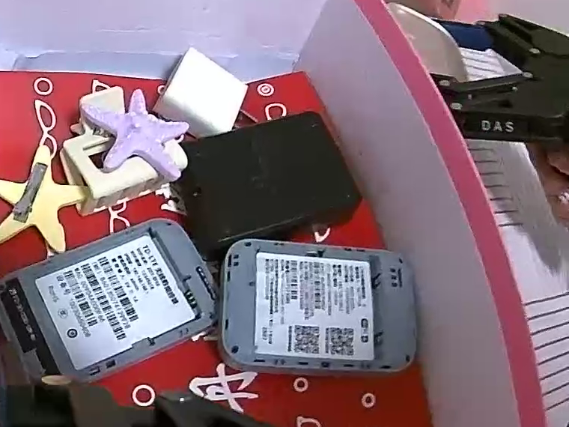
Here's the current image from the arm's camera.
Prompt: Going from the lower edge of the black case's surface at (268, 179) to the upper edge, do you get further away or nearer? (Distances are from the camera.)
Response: Further away

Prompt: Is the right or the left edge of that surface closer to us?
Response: The left edge

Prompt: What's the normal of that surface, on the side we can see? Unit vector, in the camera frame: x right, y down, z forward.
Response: (0.24, -0.44, -0.87)

